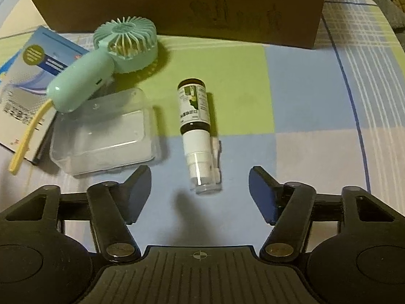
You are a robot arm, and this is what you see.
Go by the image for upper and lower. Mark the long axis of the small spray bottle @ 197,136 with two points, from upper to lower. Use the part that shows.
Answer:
188,78 and 207,193
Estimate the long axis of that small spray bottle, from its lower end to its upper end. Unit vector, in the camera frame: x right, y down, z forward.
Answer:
x=-0.16, y=-0.96, z=0.25
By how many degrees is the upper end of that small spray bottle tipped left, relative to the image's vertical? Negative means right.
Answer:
10
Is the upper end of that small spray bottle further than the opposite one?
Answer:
Yes.
